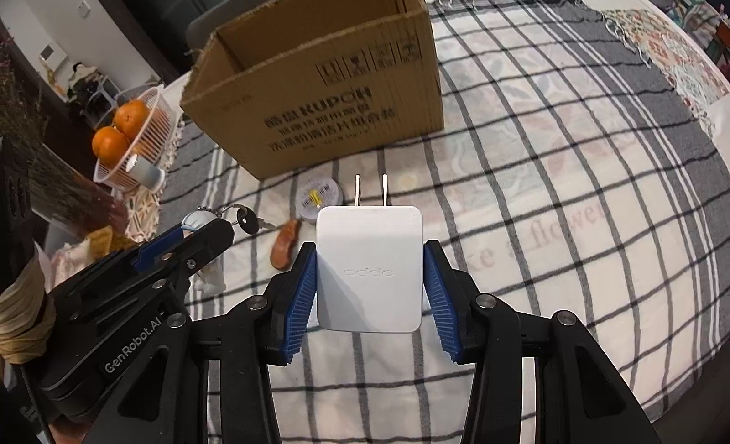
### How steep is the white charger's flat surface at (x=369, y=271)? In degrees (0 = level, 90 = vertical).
25°

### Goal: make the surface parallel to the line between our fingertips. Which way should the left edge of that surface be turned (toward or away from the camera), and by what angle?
turn it toward the camera by 6°

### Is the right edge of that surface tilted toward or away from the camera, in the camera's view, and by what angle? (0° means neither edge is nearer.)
toward by 5°

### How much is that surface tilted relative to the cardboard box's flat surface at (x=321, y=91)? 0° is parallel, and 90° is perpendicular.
68°

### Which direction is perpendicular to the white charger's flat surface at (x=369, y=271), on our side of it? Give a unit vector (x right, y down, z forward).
(-0.11, 0.03, -0.99)

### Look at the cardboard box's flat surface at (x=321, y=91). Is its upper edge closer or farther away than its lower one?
closer

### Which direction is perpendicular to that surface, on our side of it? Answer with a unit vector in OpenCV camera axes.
(0.12, 0.92, -0.36)

